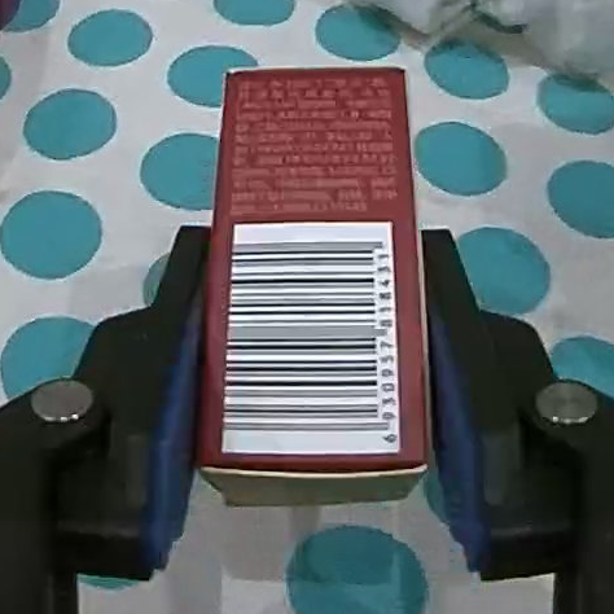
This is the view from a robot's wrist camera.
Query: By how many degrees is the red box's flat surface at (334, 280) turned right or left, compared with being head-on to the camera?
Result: 5° left
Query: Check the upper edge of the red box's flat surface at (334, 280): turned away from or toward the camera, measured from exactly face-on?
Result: Away
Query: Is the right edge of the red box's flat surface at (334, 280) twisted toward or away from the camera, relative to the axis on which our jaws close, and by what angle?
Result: 7° toward
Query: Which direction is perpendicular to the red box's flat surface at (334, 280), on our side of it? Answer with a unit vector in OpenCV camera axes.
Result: (-0.11, -0.43, -0.90)
